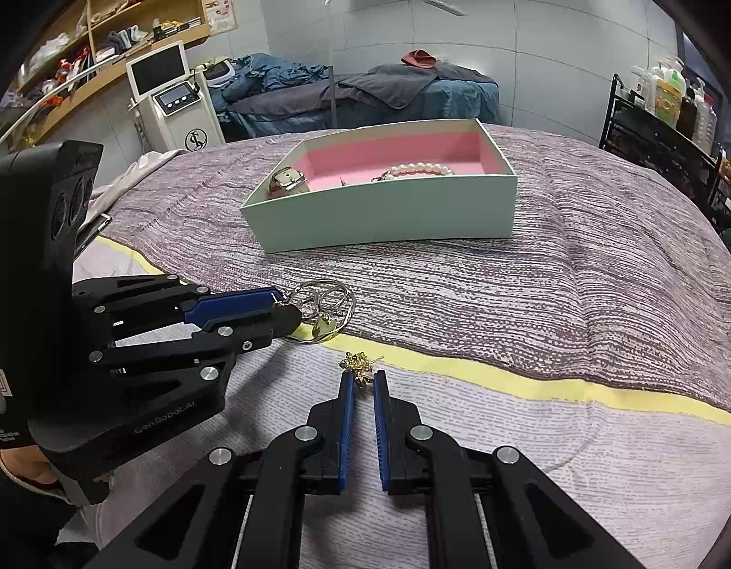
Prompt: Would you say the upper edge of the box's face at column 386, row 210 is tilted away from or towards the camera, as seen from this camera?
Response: Towards the camera.

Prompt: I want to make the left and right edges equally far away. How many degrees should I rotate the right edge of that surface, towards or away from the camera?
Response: Turn it away from the camera by 7 degrees.

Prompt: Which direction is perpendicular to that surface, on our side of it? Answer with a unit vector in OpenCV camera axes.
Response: x=-0.16, y=0.74, z=-0.66

